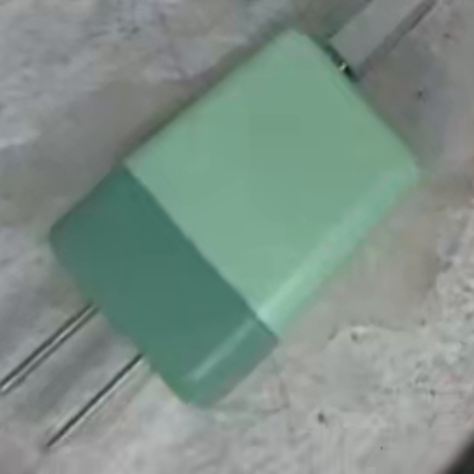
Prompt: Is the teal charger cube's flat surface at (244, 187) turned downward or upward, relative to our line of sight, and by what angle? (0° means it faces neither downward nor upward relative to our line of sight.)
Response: Up by 12°.

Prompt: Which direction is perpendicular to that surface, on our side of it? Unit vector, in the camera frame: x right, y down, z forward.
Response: (-0.06, -0.19, -0.98)

